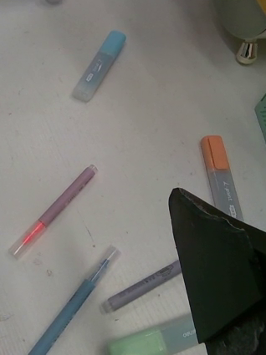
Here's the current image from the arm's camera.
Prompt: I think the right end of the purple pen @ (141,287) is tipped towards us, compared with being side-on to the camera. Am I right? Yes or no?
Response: no

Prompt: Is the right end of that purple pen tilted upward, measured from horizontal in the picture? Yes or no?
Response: yes

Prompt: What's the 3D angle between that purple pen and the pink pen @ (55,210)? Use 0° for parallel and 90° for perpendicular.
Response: 24 degrees

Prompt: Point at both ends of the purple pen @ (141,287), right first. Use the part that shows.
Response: (181,266) and (101,309)

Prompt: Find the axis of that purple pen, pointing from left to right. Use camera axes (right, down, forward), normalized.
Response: x=0.86, y=-0.40, z=0.33

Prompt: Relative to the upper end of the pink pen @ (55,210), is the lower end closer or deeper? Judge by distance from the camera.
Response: closer

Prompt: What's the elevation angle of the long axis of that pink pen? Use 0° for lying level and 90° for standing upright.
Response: 1 degree

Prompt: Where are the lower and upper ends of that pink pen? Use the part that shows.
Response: (12,255) and (95,167)

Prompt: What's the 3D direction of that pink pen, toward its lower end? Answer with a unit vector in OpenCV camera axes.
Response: x=-0.59, y=0.69, z=-0.42

